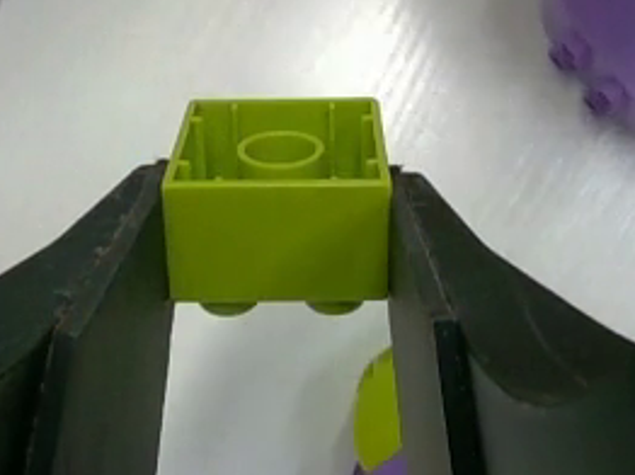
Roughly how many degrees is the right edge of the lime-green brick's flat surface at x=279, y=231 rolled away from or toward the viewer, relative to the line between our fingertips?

toward by 2°

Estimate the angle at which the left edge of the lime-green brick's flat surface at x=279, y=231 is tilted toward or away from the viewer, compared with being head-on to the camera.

away by 4°

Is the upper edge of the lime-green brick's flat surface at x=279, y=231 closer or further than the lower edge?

closer

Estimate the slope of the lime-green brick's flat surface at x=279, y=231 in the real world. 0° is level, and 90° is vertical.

28°

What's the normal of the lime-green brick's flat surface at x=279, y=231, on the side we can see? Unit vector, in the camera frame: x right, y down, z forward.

(-0.03, 0.49, -0.87)

